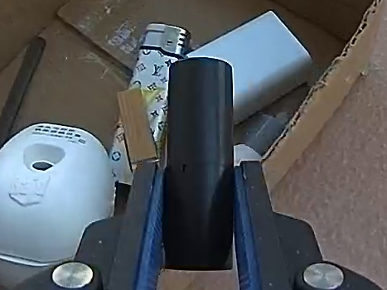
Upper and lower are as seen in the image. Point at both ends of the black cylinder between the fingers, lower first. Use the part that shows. <193, 270> and <206, 58>
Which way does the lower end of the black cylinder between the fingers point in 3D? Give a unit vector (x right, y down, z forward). [-0.06, 0.94, -0.33]
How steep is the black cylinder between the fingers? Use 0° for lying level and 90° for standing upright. 2°
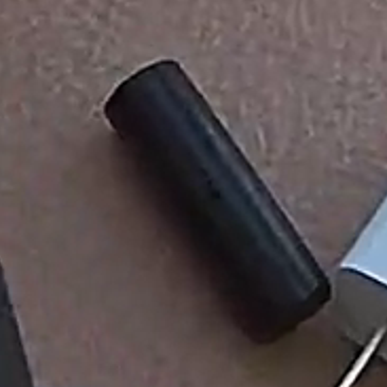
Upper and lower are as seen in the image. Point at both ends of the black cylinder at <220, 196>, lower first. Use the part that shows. <304, 322> and <135, 72>
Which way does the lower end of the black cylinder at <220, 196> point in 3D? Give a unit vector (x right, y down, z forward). [0.54, 0.80, -0.27]
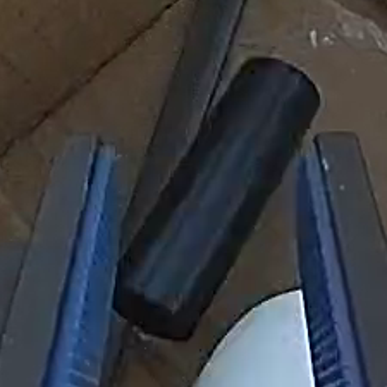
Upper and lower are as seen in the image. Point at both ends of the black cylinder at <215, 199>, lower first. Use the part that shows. <137, 329> and <292, 67>
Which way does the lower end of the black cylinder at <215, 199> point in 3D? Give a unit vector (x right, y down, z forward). [-0.49, 0.84, -0.22]
